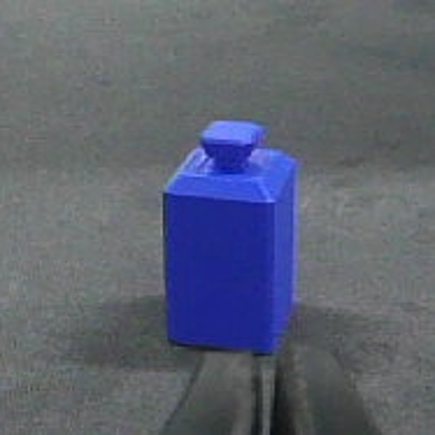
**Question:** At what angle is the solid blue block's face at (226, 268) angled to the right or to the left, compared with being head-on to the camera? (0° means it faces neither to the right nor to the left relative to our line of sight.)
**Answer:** 15° left

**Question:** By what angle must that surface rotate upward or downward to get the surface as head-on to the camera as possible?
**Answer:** Turn it 26° up

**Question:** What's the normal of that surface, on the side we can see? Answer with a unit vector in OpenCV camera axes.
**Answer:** [-0.25, 0.39, -0.89]

